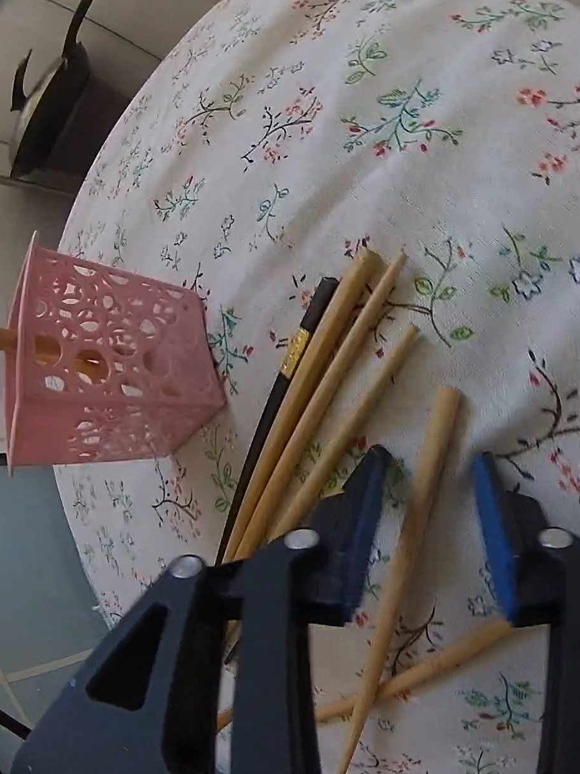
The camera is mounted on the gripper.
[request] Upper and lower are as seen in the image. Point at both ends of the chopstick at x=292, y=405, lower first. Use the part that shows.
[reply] x=226, y=562 and x=373, y=253
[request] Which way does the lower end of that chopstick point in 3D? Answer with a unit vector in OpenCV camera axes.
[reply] (-0.41, 0.84, 0.36)
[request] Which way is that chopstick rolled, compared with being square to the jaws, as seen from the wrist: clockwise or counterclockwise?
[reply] Clockwise
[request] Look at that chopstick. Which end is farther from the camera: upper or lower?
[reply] Lower
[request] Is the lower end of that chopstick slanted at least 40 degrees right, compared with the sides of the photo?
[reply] No
